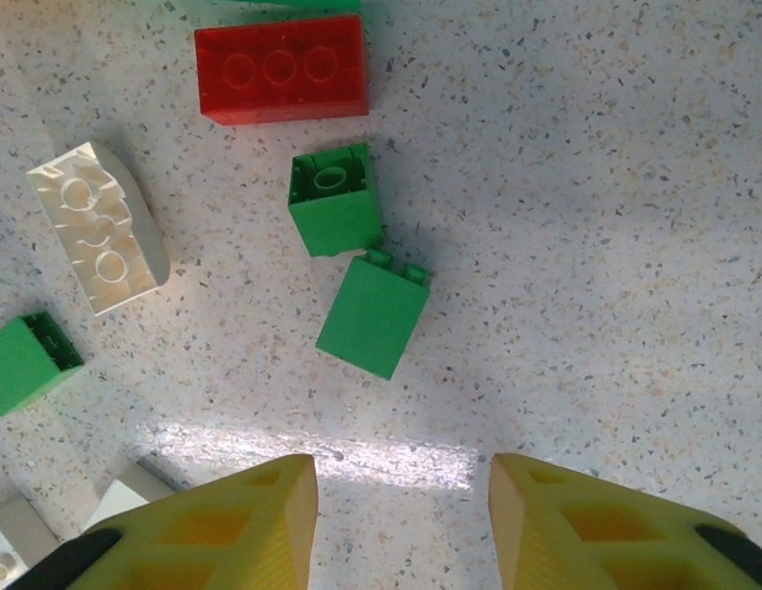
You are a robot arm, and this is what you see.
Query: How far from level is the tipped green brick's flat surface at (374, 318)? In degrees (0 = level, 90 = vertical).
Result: 1°.
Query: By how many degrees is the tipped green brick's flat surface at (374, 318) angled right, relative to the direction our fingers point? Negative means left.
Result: -3
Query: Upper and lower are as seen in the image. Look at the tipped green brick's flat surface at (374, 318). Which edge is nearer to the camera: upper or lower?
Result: Upper.
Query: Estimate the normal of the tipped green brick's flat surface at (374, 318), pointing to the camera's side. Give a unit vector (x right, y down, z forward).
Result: [-0.09, 0.11, -0.99]
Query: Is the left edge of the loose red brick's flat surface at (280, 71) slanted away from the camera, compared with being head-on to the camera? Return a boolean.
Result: True
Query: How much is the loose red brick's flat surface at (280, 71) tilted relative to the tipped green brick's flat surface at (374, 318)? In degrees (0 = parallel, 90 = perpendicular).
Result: 1°.
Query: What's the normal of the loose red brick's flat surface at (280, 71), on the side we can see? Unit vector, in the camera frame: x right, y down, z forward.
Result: [-0.10, 0.10, -0.99]
